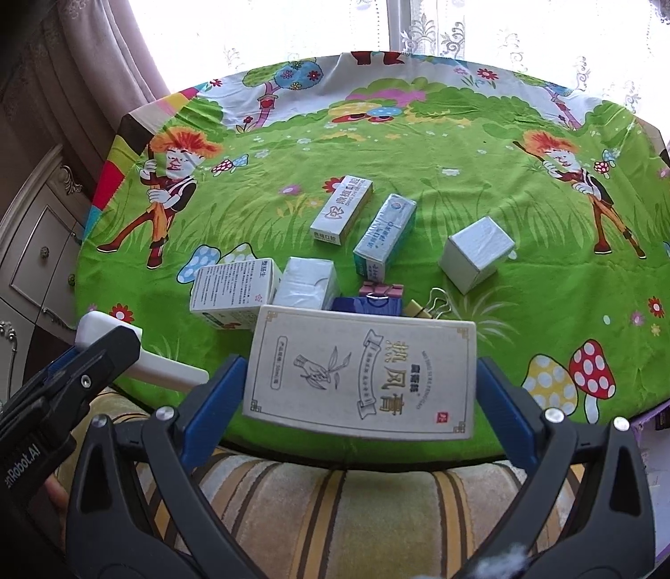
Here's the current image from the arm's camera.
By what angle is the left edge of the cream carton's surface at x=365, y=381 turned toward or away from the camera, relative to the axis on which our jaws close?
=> Away from the camera by 3°
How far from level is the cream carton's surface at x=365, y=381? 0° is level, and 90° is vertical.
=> 5°
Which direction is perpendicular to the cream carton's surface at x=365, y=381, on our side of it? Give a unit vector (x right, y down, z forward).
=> [-0.13, -0.41, -0.90]
